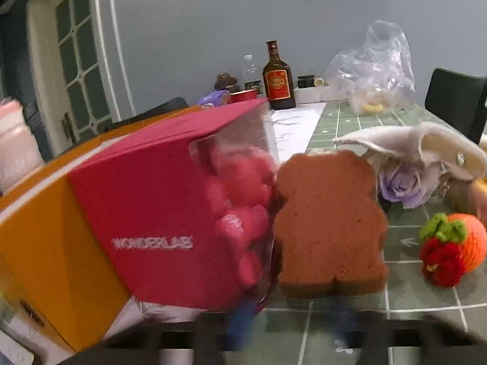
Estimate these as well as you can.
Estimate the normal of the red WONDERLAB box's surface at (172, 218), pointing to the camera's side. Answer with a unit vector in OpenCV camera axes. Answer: (-0.24, 0.43, -0.87)
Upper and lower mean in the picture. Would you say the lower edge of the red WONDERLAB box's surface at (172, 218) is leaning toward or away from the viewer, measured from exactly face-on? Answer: away
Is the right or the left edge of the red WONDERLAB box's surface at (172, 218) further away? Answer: left
